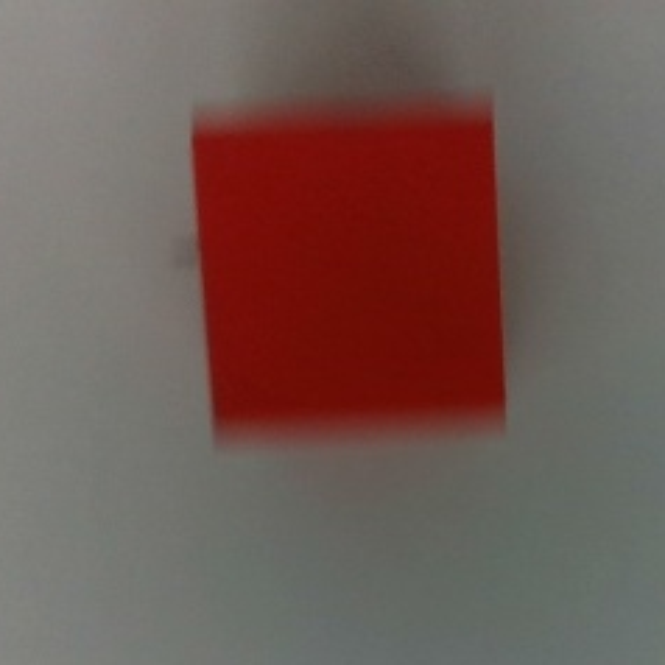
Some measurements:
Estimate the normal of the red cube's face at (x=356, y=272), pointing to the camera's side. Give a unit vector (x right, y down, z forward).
[-0.04, 0.00, -1.00]
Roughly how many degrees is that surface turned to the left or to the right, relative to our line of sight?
1 degree left.
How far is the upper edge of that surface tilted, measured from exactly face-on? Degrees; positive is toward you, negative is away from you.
-3
